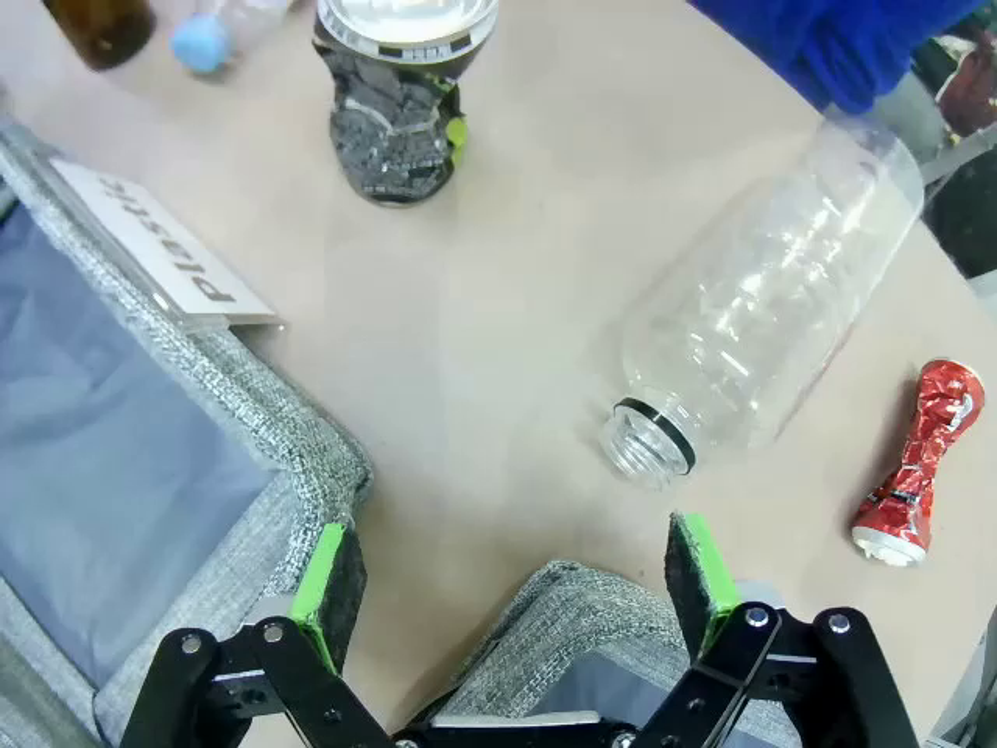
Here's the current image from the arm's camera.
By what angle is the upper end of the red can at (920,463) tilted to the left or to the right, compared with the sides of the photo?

22 deg to the right

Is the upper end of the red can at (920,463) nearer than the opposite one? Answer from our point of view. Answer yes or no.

no

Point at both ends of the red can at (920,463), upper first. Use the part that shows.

(957,363) and (876,561)

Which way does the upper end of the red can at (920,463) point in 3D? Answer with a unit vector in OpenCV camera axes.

[0.60, -0.78, 0.18]

